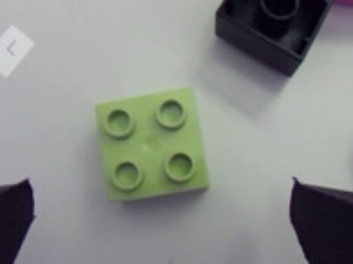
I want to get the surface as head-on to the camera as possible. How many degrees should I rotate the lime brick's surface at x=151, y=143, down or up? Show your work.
Normal (right, down, forward): [-0.06, -0.12, -0.99]
Result: Turn it 5 degrees down
